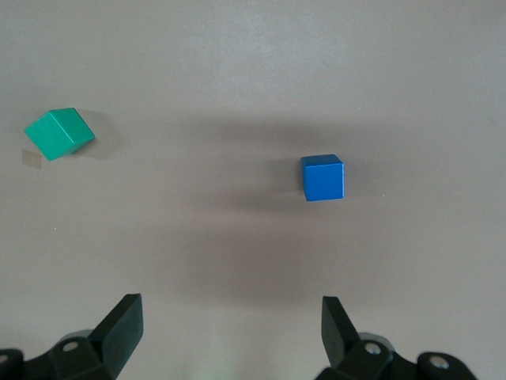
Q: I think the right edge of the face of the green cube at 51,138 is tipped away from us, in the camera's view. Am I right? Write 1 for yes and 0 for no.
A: 0
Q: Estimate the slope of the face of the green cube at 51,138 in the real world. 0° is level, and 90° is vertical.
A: 2°
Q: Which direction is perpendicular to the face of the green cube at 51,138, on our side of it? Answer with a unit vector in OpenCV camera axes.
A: x=-0.07, y=0.36, z=-0.93
